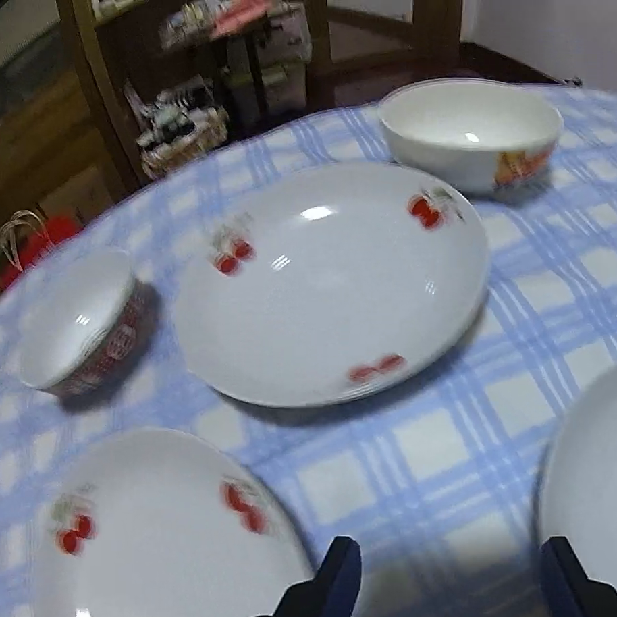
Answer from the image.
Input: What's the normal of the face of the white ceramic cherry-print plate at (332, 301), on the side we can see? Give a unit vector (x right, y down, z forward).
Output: [-0.26, -0.59, -0.76]
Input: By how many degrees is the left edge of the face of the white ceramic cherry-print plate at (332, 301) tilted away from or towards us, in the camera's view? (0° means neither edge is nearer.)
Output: 15 degrees away
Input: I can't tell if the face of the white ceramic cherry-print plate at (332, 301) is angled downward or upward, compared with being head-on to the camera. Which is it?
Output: up
